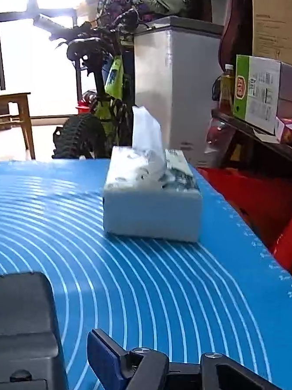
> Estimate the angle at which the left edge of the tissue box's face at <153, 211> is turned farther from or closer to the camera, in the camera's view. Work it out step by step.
Normal (right, down, forward): x=0.03, y=0.36, z=-0.93
Result: Closer to the camera by 3°
